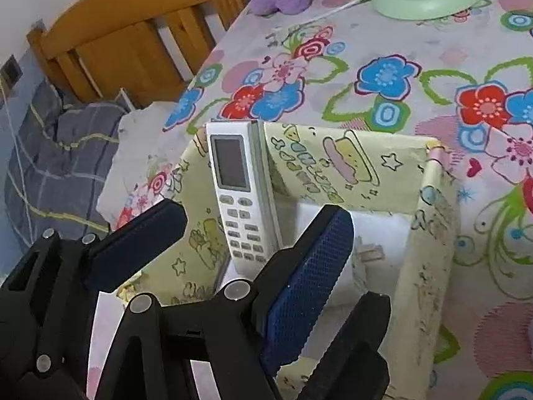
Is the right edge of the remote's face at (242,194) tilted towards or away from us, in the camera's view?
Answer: Towards us.
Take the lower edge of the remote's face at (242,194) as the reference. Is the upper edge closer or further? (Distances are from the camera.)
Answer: Closer.
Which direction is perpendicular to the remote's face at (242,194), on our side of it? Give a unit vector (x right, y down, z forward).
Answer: [-0.59, 0.32, -0.74]
